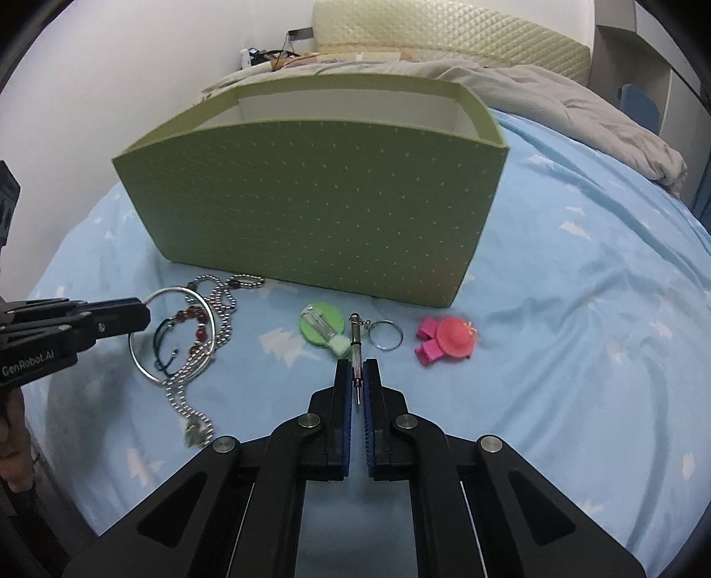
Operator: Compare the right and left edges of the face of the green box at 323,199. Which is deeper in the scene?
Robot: left
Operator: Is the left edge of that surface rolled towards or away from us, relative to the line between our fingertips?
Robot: away
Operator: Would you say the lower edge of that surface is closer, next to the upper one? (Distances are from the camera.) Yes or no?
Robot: no
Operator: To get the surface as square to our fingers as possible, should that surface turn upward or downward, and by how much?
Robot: turn it 36° up
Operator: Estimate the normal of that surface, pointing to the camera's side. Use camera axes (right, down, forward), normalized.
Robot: x=-0.25, y=0.73, z=-0.63
